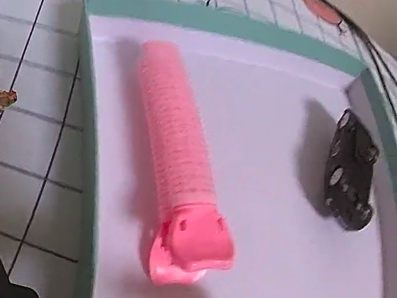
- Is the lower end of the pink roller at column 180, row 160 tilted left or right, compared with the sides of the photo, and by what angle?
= 10° right.
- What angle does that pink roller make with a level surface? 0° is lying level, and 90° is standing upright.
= 3°.
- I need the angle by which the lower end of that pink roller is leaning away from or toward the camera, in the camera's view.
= 29° toward.
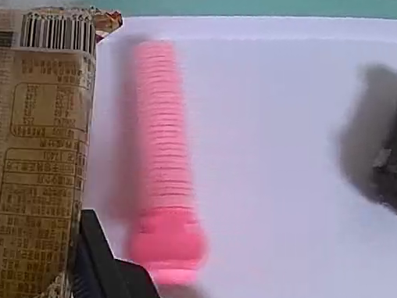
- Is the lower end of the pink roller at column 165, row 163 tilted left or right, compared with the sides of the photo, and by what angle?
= 4° right.
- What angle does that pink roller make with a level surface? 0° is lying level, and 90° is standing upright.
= 4°.
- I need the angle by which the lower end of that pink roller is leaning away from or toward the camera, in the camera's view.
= 29° toward.
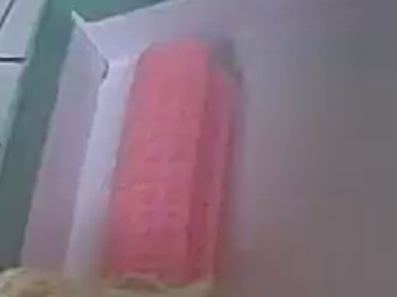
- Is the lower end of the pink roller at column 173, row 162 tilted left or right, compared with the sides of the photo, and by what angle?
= 7° left.
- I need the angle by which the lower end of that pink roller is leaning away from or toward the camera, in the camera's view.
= 35° toward.
